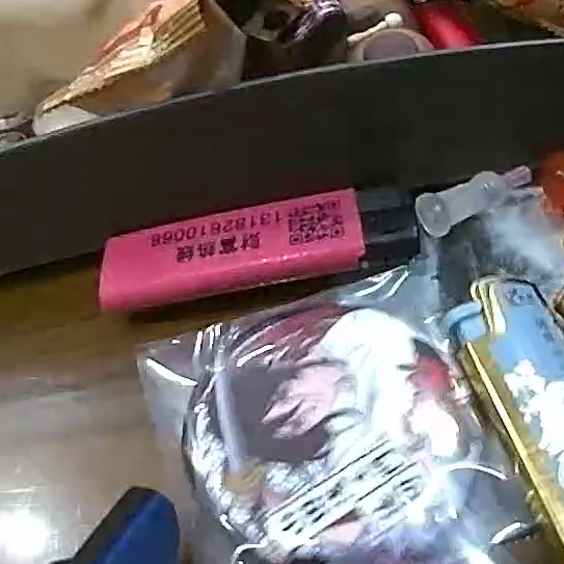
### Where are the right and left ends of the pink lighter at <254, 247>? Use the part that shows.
<415, 219> and <95, 280>

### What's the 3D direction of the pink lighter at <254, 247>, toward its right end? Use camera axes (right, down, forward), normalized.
[0.98, -0.18, -0.11]

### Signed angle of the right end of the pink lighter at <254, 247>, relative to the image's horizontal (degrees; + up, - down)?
11

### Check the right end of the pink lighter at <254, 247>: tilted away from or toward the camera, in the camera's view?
Toward the camera.

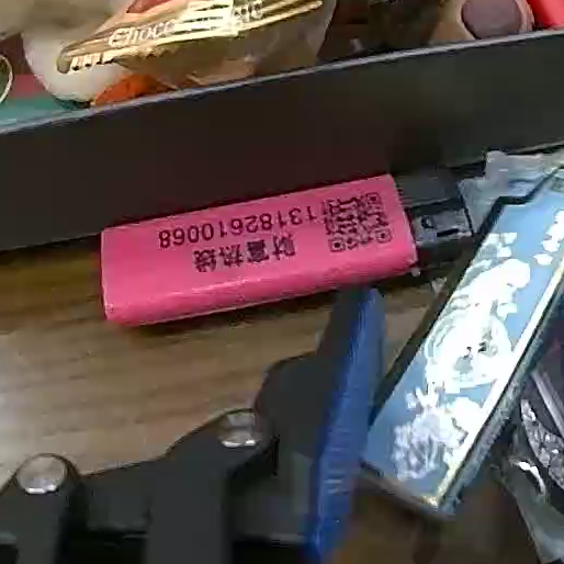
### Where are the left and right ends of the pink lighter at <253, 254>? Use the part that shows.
<98, 290> and <408, 214>

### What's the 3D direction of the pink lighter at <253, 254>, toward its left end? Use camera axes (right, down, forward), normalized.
[-0.97, 0.25, 0.01]

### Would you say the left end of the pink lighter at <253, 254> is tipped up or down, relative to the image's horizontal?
Down.

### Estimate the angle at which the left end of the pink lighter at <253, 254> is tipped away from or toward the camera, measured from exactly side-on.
Away from the camera by 2 deg.

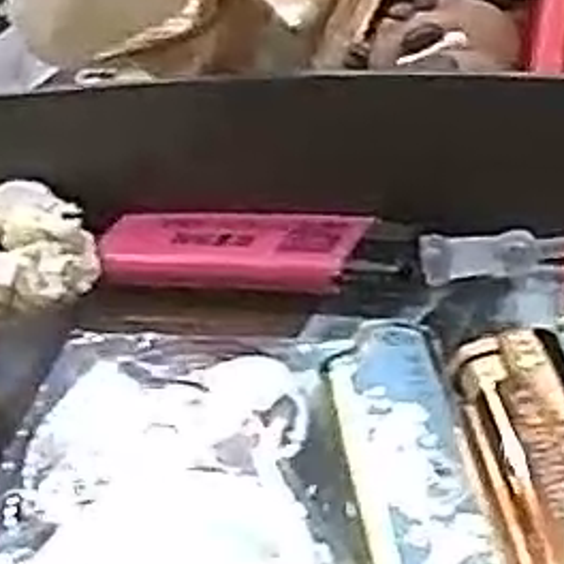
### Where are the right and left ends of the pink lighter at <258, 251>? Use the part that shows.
<419, 259> and <98, 248>

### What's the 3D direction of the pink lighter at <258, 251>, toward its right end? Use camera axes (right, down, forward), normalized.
[0.89, 0.06, -0.46]

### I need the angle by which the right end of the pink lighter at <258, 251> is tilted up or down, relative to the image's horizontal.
Down by 2 deg.

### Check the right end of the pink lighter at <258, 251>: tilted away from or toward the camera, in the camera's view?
Toward the camera.

